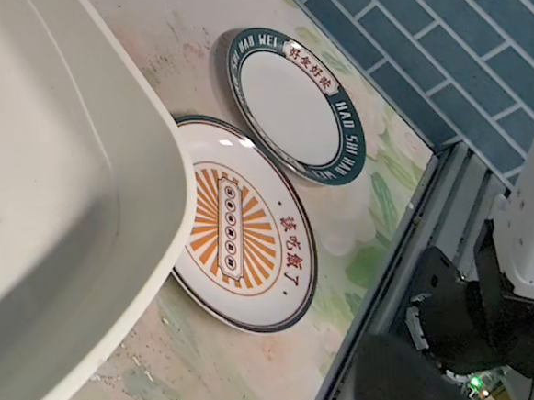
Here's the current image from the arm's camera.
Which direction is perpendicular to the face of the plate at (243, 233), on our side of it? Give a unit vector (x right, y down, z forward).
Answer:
x=0.68, y=-0.37, z=-0.63
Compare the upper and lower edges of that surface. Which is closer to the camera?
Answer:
Lower
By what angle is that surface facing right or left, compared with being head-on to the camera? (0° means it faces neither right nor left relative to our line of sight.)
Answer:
Right by 44°
